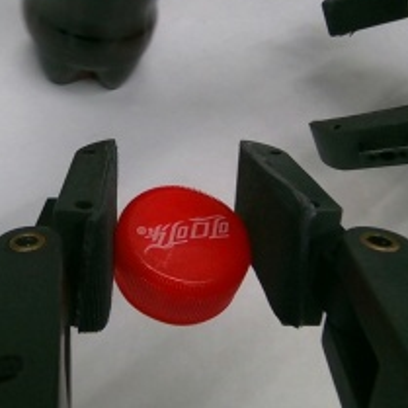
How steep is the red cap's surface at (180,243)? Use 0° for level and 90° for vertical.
12 degrees
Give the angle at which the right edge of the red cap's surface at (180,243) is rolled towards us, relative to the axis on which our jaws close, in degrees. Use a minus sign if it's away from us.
-7
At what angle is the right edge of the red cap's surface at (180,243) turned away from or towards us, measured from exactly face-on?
Away from us by 12 degrees
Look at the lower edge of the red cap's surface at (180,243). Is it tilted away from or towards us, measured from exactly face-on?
Towards us
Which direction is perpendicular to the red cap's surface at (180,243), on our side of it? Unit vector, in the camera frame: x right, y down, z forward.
(0.21, -0.62, -0.76)
